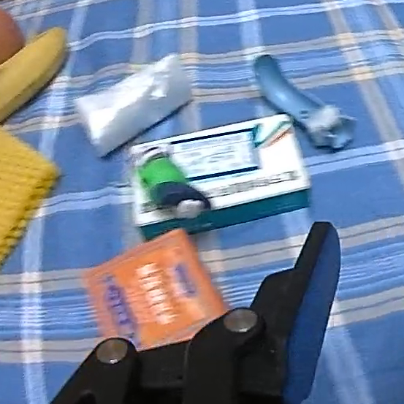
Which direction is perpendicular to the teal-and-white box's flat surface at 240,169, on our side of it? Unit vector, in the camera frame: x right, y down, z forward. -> x=-0.20, y=-0.52, z=-0.83
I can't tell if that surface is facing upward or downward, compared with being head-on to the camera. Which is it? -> up
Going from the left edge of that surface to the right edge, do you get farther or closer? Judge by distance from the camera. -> closer
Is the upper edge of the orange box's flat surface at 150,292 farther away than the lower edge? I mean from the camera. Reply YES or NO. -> YES
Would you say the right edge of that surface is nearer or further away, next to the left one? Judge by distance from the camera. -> nearer
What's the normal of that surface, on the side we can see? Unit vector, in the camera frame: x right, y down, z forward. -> x=-0.19, y=-0.52, z=-0.83
